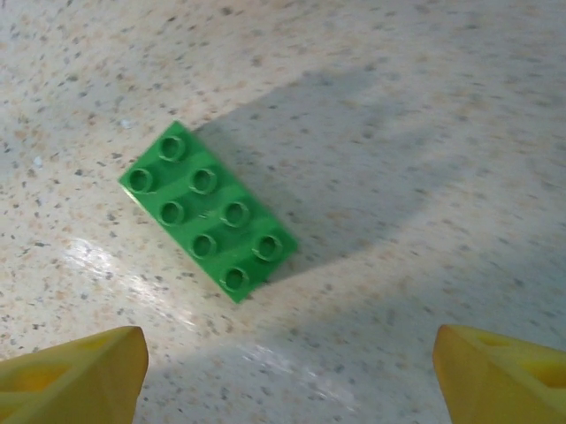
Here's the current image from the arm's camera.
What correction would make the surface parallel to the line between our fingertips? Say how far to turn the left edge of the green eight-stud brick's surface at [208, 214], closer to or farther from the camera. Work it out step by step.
Normal (right, down, forward): [-0.02, -0.02, -1.00]
Line between the fingertips: [1.00, -0.01, -0.01]
Result: Turn it closer to the camera by 1°.

